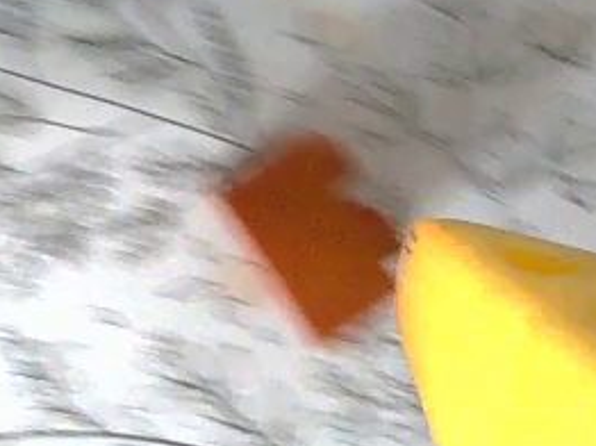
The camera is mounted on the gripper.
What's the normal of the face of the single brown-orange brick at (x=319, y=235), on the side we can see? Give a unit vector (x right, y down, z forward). (0.13, 0.08, -0.99)
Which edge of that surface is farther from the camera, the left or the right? Right
